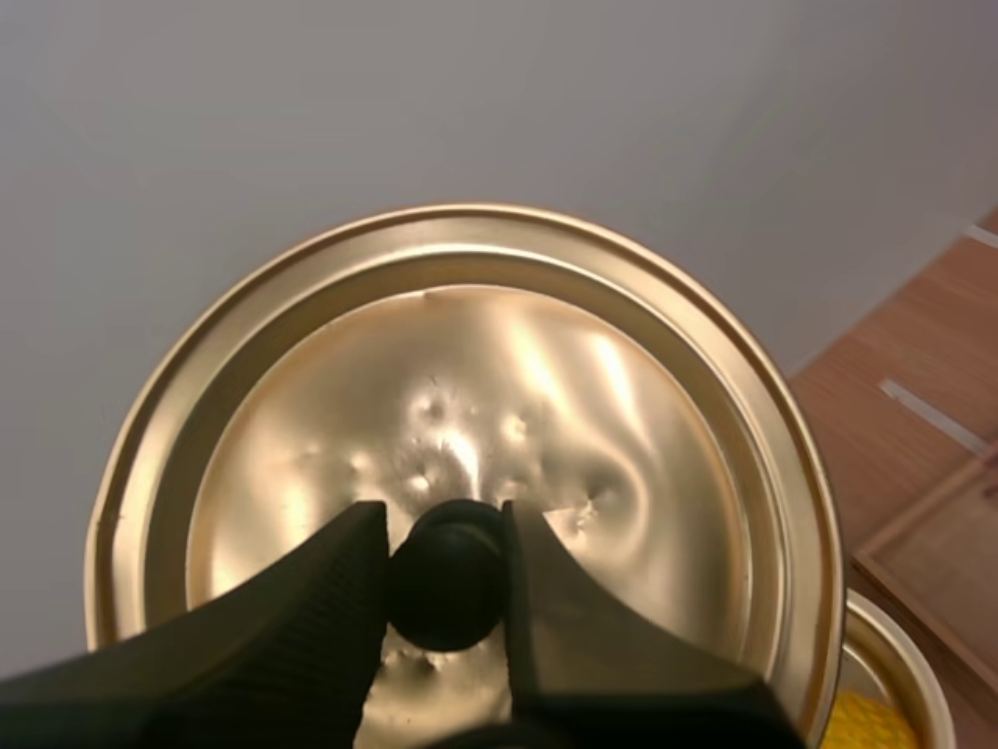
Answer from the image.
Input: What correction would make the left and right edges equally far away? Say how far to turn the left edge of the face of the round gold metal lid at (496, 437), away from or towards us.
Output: turn it towards us by 4°
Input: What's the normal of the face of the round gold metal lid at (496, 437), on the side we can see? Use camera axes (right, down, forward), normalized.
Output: x=-0.07, y=-0.14, z=-0.99
